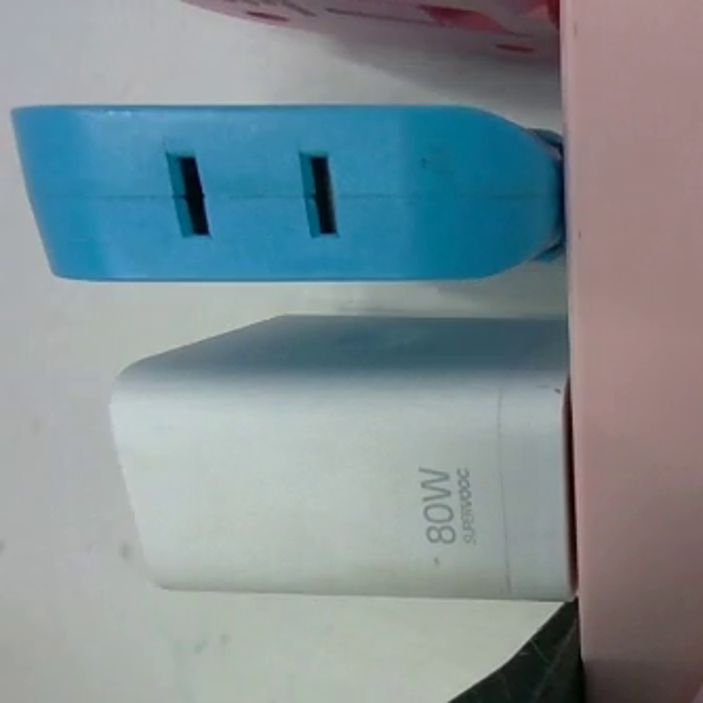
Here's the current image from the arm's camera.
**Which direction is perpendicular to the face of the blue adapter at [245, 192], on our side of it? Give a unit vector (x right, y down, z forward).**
x=-0.32, y=0.20, z=-0.93

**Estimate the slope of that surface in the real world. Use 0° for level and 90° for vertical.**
14°

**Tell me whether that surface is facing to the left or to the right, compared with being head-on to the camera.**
left

